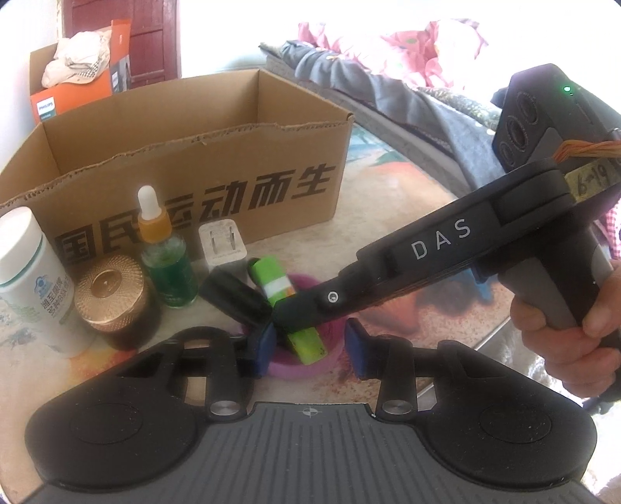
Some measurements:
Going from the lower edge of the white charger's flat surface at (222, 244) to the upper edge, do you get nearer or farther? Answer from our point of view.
Farther.
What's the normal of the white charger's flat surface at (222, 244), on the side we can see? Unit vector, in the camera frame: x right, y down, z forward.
(0.13, -0.64, -0.76)
